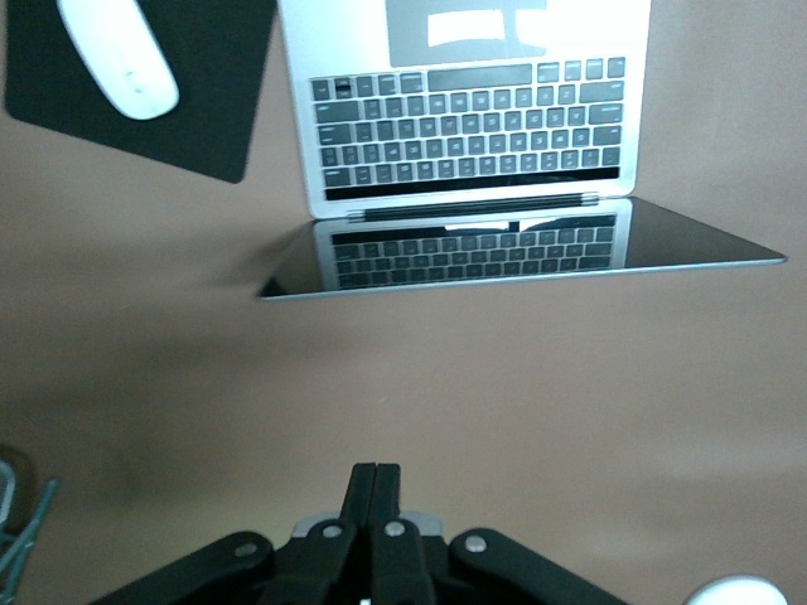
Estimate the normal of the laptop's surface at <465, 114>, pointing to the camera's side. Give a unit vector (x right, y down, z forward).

[0.03, 0.34, -0.94]

